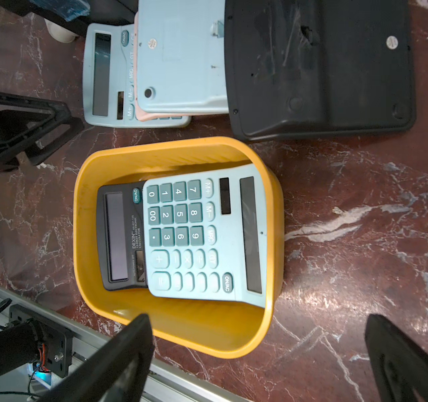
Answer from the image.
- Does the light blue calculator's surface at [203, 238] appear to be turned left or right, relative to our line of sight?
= Left
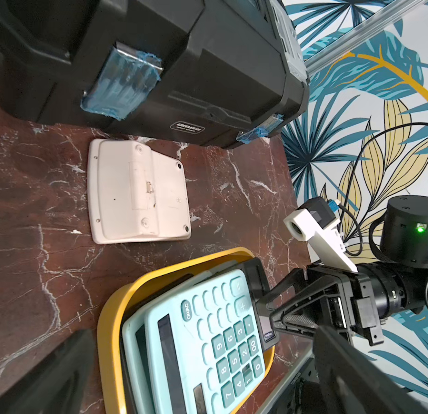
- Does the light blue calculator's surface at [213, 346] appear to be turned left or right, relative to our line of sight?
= Right
